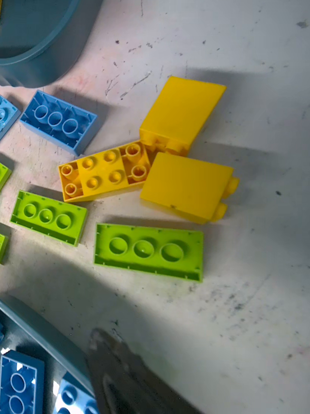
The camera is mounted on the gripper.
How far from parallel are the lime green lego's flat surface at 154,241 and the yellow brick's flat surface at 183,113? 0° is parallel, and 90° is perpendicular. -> 1°.
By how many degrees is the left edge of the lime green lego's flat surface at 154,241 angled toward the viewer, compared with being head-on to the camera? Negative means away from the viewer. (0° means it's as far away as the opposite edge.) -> 0
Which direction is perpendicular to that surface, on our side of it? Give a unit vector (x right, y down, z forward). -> (0.01, -0.13, -0.99)
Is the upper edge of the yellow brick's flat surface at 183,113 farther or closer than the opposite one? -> Farther.
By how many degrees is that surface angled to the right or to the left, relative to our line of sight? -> 2° right.
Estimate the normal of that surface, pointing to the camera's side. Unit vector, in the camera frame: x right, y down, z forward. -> (0.00, -0.15, -0.99)
